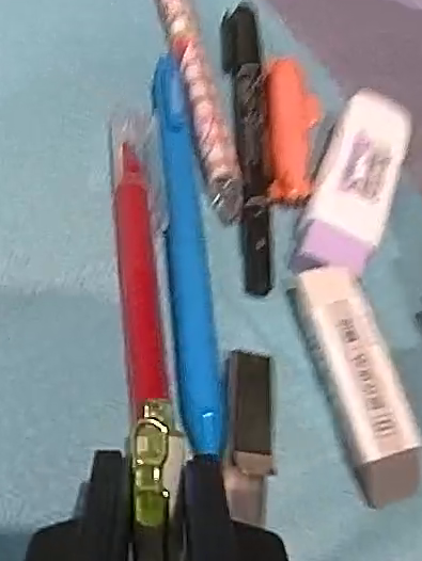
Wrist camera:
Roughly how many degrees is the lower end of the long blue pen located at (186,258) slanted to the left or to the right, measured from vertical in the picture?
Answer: Right by 5°.
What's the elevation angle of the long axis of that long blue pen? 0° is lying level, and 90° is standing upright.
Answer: 1°.
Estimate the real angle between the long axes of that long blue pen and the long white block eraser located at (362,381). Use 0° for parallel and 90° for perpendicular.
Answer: 11°.
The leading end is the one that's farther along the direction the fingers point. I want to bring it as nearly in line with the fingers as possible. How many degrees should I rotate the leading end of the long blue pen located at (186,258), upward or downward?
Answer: Turn it down by 45°.
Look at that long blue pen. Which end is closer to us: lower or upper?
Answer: Lower.
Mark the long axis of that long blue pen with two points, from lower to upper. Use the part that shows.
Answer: (203,461) and (168,55)
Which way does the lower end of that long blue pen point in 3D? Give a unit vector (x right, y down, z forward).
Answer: (0.09, 0.84, -0.53)
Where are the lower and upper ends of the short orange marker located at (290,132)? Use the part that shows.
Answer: (292,206) and (287,57)
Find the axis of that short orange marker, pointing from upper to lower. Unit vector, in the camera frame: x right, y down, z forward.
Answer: (-0.06, 0.85, -0.52)
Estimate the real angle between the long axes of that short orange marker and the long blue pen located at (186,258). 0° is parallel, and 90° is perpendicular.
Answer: 9°.
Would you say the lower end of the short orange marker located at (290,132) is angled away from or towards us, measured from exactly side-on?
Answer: Towards.
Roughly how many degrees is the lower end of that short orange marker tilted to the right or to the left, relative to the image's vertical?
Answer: Right by 2°.
